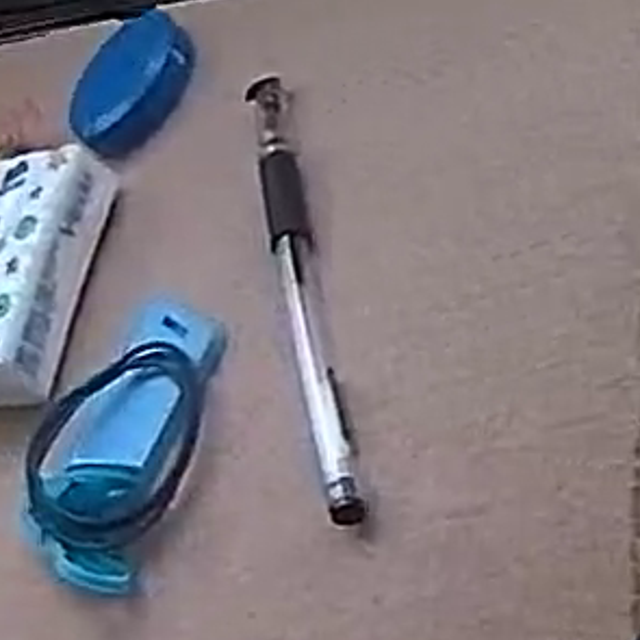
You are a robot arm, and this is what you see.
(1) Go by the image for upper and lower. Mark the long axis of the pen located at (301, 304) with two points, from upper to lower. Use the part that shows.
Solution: (265, 78) and (350, 527)
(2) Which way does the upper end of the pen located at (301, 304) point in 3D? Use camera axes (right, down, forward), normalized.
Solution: (-0.16, -0.75, 0.64)
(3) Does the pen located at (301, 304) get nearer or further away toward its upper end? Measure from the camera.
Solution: further away
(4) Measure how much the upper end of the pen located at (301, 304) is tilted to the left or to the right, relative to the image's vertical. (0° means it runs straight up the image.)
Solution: to the left by 11°
